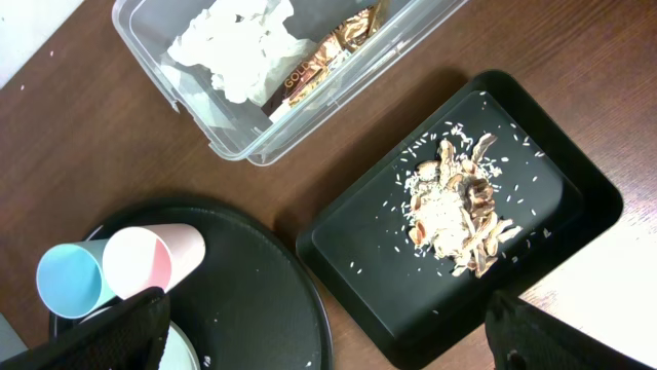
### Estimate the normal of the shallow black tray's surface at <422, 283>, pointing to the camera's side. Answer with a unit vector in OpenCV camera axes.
[-0.15, 0.04, -0.99]

